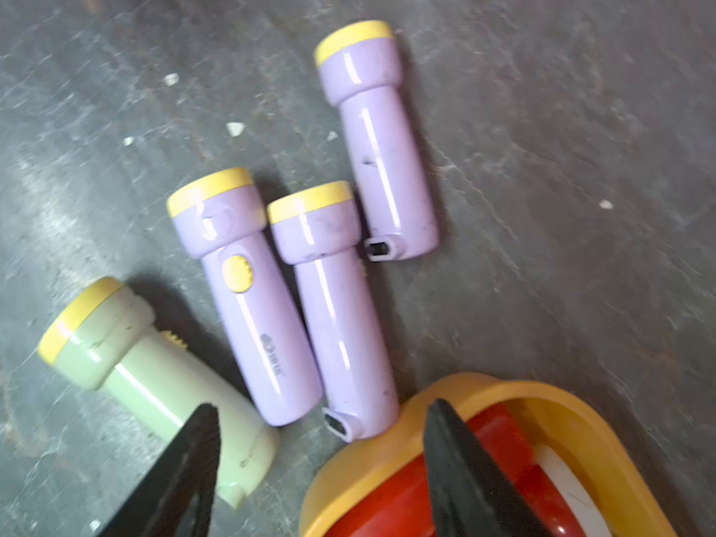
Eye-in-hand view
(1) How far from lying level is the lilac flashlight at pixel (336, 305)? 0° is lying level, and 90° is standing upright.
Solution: 6°
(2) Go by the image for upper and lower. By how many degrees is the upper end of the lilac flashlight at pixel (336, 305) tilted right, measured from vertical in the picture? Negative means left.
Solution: -17
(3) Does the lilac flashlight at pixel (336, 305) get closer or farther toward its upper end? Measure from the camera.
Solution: Closer
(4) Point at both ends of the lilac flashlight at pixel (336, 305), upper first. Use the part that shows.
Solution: (301, 191) and (376, 435)
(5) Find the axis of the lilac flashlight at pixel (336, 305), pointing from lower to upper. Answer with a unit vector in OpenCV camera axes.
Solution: x=-0.30, y=-0.94, z=-0.18
